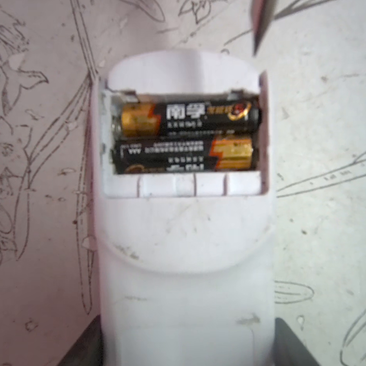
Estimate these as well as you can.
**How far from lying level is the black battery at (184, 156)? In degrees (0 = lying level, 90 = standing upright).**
3°

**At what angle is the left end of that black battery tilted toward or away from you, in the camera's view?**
toward by 1°

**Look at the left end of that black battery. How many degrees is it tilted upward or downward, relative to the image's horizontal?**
down by 3°

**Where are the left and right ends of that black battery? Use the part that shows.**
(113, 159) and (254, 152)

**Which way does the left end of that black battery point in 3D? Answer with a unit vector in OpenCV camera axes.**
x=-1.00, y=0.05, z=0.00

